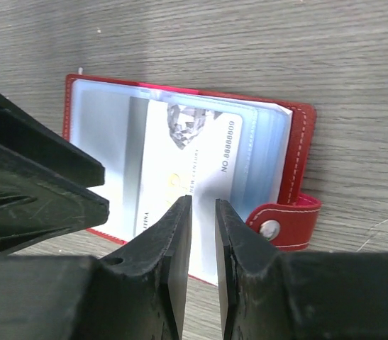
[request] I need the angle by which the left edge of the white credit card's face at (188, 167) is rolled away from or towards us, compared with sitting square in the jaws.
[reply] Away from us by 28 degrees.
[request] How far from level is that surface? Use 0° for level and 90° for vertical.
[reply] 3 degrees.
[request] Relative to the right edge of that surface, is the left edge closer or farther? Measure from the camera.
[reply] Farther.
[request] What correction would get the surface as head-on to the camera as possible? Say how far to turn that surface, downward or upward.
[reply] Turn it upward by 7 degrees.
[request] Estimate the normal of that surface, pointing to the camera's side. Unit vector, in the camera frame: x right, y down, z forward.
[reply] (-0.51, 0.12, -0.85)
